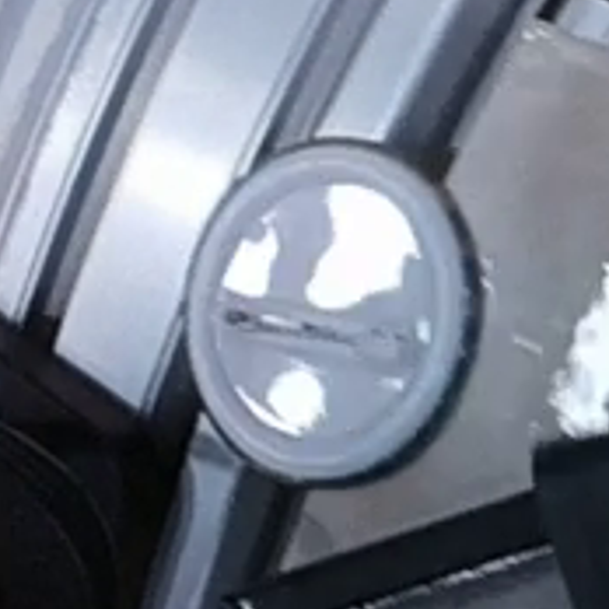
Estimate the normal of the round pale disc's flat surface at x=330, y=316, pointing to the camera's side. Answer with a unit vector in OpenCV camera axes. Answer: (-0.50, -0.08, -0.86)
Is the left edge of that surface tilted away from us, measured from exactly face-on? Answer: Yes.
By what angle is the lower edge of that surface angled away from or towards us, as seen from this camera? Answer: 5° towards.
